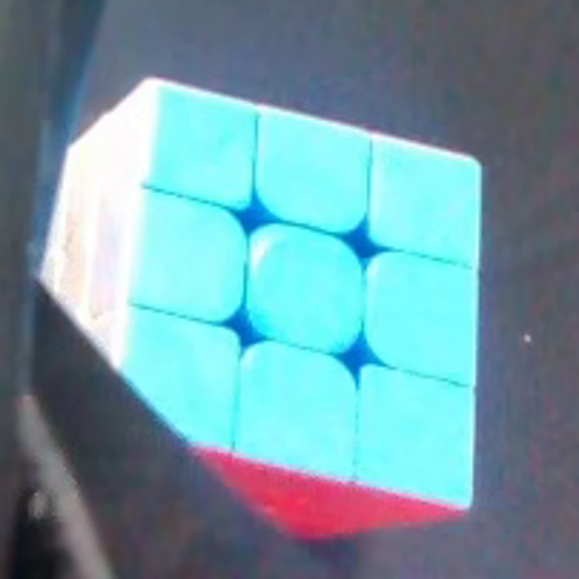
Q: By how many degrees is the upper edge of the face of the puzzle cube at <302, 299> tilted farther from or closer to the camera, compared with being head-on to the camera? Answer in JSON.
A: {"direction": "farther", "degrees": 11}
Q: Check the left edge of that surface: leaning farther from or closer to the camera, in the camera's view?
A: Closer.
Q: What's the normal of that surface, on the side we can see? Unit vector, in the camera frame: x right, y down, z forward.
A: (0.42, -0.18, -0.89)
